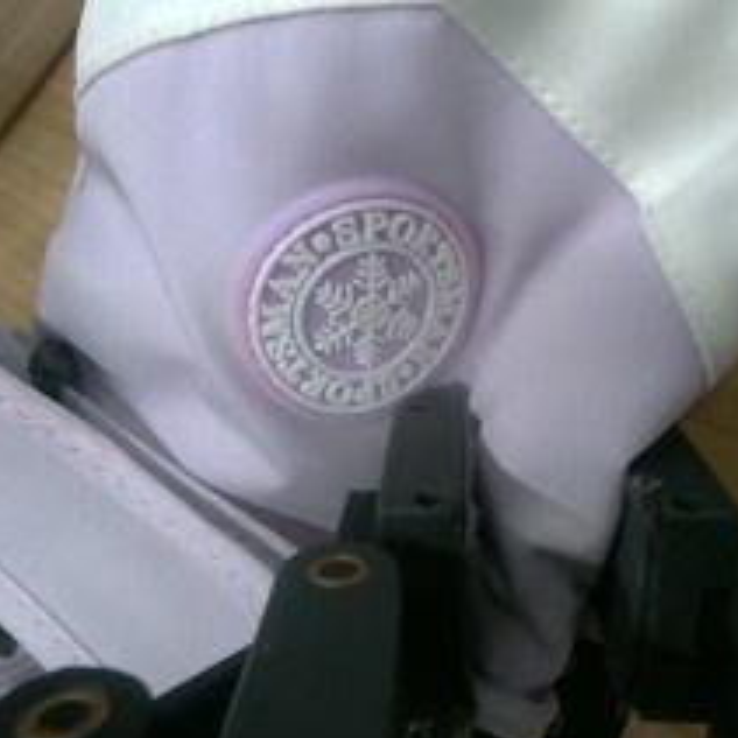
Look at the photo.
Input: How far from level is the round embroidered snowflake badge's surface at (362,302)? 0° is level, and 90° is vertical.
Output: 52°.
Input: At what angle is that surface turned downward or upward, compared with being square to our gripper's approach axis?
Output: 10° downward.
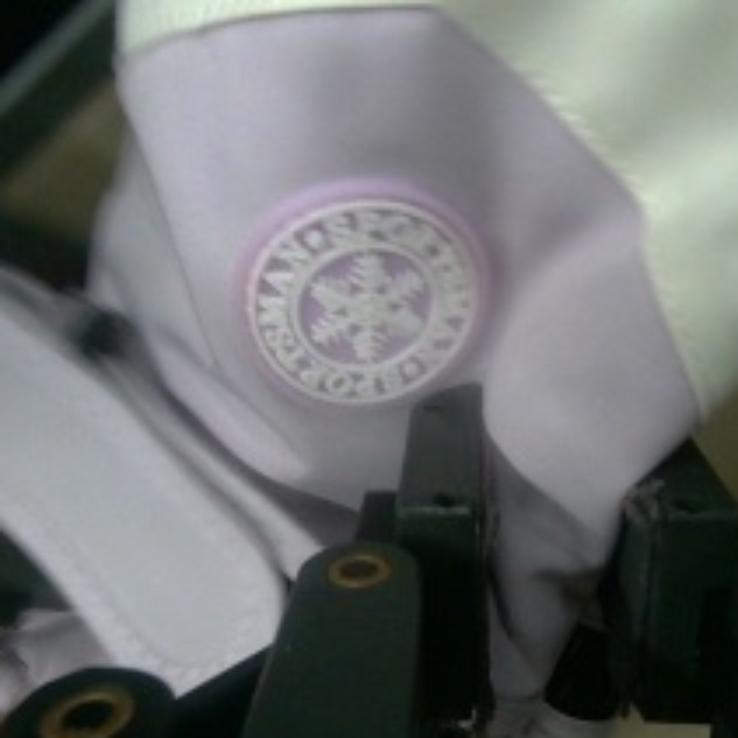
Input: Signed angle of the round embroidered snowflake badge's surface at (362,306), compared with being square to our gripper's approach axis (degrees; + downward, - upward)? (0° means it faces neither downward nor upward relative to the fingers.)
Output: 2
